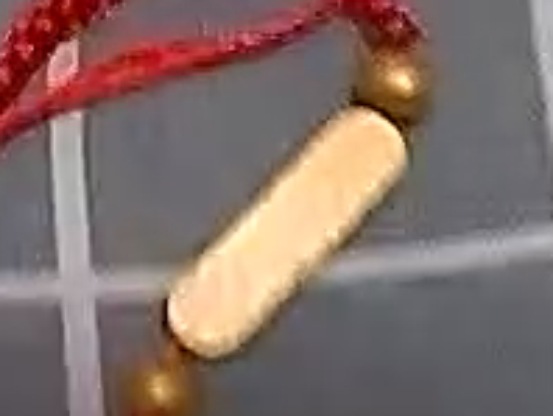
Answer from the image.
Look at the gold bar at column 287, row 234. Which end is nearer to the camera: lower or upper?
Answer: Lower.
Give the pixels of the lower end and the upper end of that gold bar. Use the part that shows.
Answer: column 182, row 348 and column 390, row 117
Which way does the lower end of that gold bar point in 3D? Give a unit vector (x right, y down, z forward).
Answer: x=-0.64, y=0.74, z=-0.18
